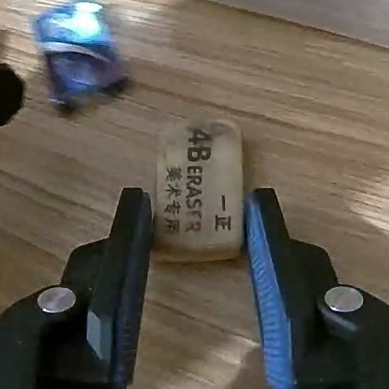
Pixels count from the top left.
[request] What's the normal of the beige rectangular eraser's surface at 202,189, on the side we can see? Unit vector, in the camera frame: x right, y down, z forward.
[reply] (-0.10, -0.35, -0.93)
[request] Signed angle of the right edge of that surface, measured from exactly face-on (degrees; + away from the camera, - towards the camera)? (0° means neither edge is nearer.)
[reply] -5
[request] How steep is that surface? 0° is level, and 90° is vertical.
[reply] 7°
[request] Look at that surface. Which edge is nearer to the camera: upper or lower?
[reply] the lower edge
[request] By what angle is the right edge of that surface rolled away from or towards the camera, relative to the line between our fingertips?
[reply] 6° towards the camera
